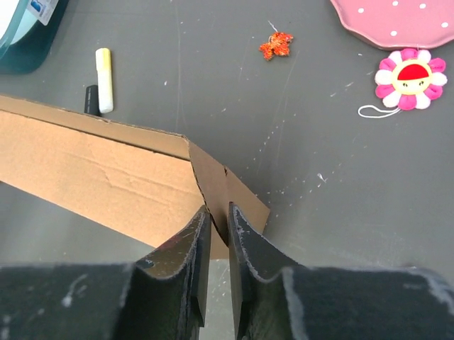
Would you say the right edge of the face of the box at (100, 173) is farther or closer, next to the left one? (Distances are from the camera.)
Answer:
Closer.
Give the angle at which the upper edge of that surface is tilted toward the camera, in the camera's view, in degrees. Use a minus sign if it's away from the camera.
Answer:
-14
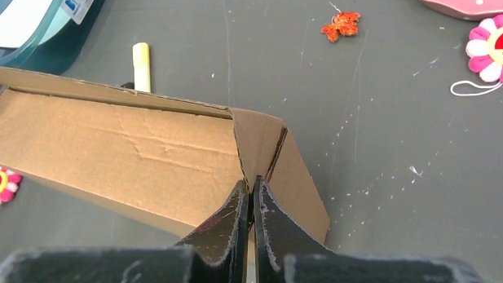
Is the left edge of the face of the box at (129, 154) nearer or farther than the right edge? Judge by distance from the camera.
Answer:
Farther.
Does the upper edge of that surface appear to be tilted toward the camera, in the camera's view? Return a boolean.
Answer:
False
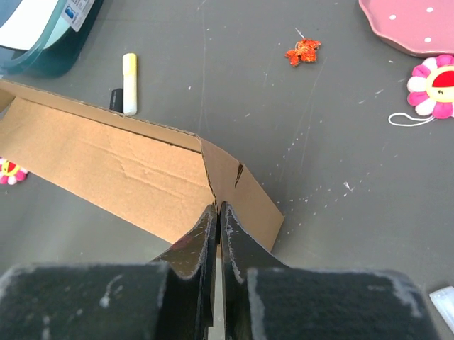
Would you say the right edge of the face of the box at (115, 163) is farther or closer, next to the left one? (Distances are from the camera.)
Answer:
Closer.
